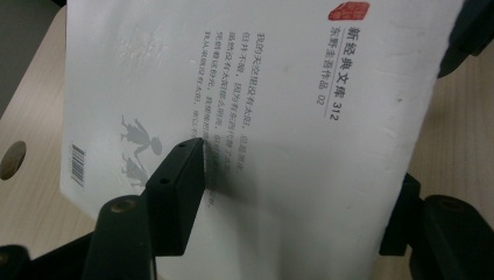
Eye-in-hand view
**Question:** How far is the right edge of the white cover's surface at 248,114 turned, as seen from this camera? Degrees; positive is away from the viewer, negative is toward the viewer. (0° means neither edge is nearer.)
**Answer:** -31

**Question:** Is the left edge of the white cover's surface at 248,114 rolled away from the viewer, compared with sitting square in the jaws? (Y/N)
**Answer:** Y

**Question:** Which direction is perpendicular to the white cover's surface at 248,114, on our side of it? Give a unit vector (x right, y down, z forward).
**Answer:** [-0.52, 0.03, -0.85]

